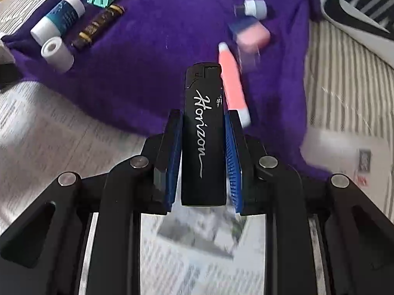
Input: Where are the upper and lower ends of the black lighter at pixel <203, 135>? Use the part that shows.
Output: <202, 63> and <204, 206>
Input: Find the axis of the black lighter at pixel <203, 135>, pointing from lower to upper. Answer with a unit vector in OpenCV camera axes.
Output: (0.00, -0.96, 0.28)
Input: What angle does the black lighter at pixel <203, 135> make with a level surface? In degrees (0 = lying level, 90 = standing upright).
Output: 0 deg.
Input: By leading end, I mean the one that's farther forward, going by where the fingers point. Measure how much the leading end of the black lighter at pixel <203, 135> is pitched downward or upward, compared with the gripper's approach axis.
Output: Up by 37 deg.
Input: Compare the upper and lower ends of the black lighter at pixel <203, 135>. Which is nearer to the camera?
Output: Lower.
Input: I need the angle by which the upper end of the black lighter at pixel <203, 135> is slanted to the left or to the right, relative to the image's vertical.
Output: Left by 1 deg.
